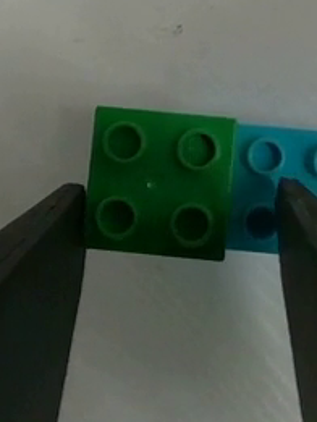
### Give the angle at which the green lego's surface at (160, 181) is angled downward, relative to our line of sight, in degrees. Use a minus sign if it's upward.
0

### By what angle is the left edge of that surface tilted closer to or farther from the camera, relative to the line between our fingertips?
farther from the camera by 1°

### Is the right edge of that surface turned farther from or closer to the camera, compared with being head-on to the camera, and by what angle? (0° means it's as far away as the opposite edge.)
closer to the camera by 5°

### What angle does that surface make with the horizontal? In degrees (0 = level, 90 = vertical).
2°

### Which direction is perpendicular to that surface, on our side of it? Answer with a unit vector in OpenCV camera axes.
(-0.09, 0.05, -0.99)

